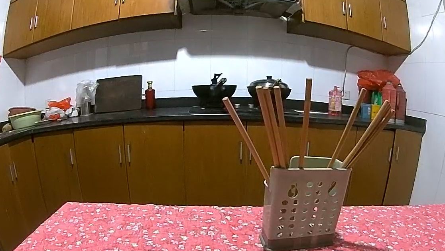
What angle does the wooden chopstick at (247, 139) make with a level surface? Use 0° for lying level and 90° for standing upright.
54°
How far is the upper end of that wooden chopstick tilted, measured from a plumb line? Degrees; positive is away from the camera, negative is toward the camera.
-26
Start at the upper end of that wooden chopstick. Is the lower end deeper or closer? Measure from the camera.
deeper
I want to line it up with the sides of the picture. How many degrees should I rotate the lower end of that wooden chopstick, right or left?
turn it 28° left
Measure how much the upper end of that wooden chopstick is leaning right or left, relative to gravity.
28° left
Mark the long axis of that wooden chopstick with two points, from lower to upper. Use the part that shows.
(269, 181) and (224, 98)
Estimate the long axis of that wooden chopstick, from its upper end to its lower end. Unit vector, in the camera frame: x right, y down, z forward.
[0.46, 0.77, 0.44]
